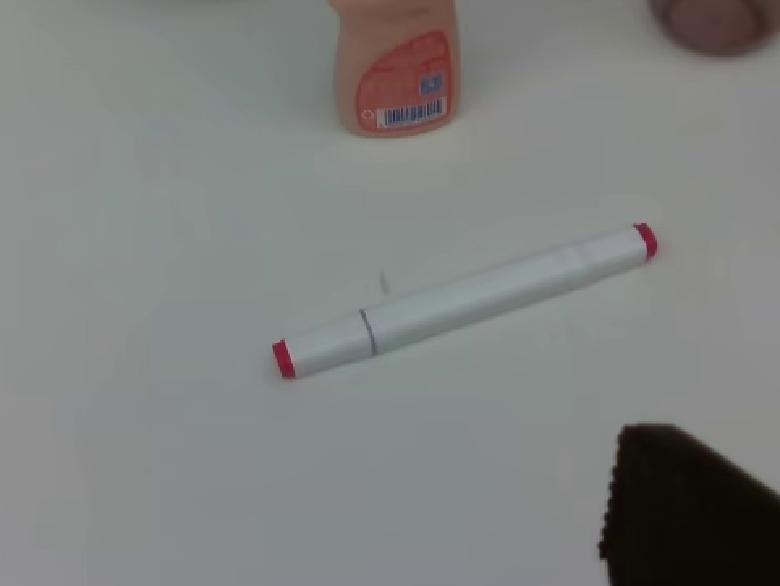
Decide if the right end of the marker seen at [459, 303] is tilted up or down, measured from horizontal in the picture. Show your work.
Ends: right [656, 240]; left [277, 362]
Result: up
